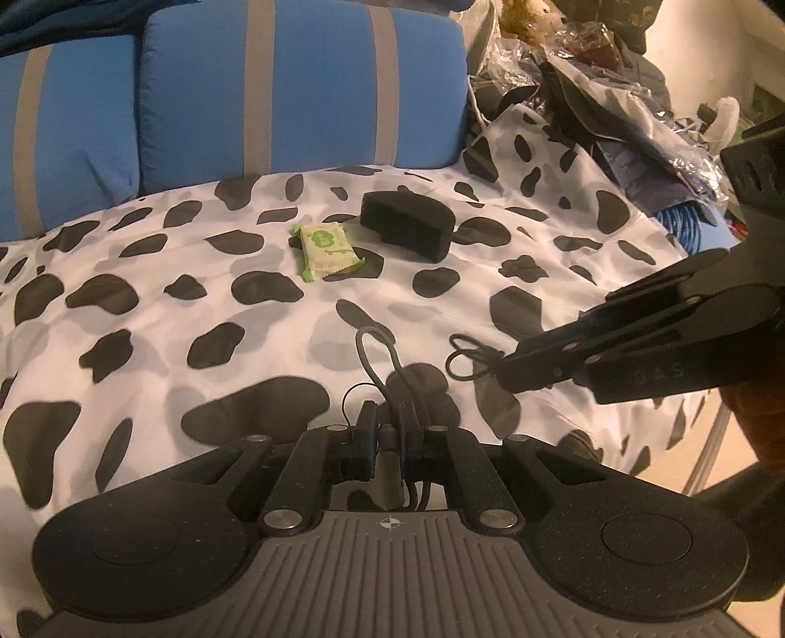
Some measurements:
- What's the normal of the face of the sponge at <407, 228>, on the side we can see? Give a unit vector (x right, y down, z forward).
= x=-0.68, y=0.44, z=-0.58
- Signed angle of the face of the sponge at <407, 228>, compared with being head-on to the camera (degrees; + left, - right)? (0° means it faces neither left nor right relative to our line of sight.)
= 43
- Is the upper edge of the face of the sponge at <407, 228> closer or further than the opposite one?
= Closer.
